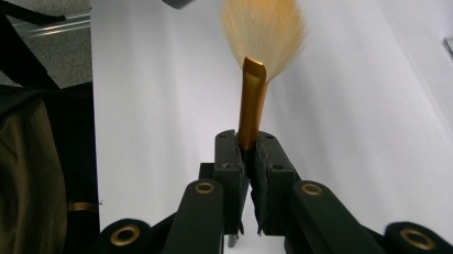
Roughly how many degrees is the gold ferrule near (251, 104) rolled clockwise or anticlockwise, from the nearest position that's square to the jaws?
2 deg clockwise
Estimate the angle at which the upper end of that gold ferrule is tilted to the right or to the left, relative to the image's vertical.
6 deg to the right
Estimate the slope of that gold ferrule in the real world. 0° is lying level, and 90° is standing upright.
45 deg
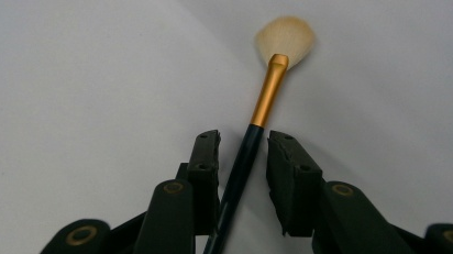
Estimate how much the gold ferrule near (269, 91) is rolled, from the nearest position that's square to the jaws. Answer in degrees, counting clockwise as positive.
21
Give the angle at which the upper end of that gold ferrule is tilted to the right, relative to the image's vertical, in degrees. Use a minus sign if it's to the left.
20
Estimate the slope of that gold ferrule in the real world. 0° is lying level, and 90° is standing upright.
2 deg
